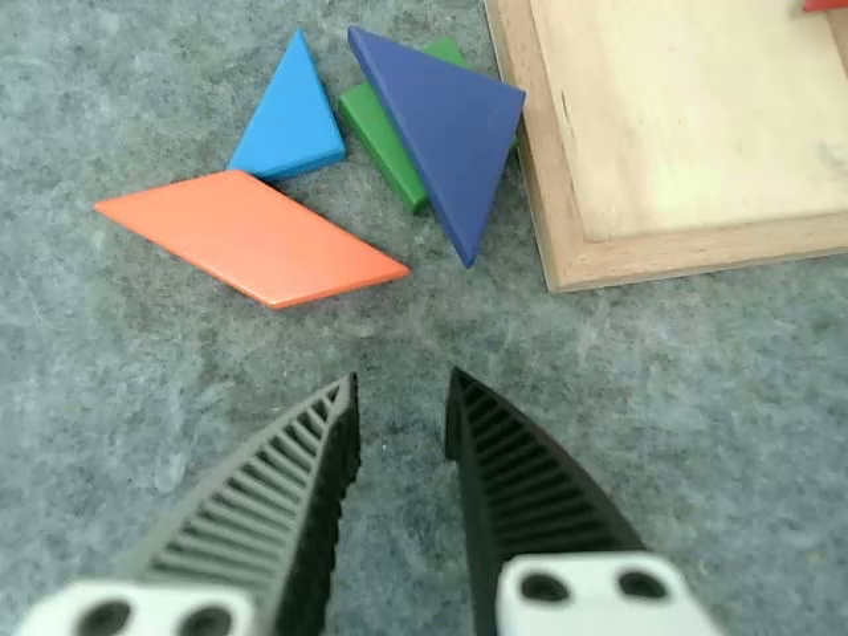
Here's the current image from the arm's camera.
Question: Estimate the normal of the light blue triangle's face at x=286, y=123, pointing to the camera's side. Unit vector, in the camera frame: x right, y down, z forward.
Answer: [0.09, -0.19, -0.98]

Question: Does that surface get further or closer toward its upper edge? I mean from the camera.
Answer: further

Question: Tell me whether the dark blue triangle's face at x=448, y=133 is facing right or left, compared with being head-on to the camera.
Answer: right

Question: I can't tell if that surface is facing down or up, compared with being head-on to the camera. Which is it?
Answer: up

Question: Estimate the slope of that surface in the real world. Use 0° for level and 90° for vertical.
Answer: 9°

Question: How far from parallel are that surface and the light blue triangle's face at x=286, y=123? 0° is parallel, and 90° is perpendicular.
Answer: 8°

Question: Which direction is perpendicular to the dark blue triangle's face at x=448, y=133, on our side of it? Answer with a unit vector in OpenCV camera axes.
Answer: [0.23, -0.18, -0.96]

